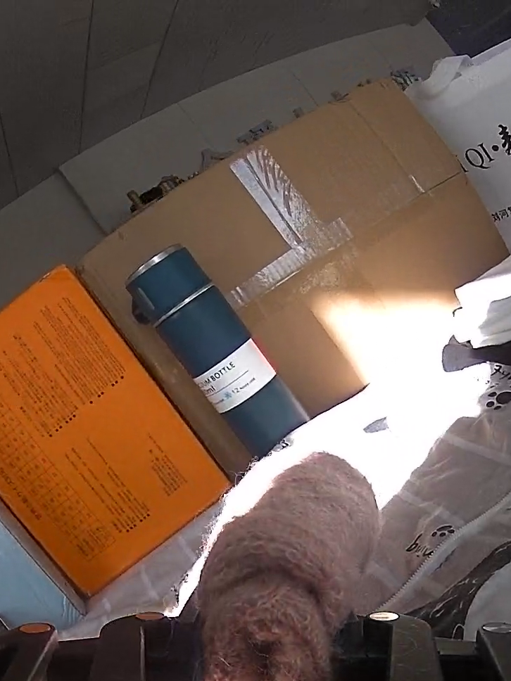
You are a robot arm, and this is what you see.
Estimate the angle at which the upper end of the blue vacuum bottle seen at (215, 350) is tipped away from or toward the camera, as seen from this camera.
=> 4° toward
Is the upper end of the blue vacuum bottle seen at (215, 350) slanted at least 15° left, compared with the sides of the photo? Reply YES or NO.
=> YES
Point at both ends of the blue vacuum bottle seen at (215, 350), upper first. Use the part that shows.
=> (146, 261) and (285, 439)
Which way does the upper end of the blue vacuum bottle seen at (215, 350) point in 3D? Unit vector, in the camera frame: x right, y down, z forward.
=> x=-0.60, y=-0.80, z=-0.10
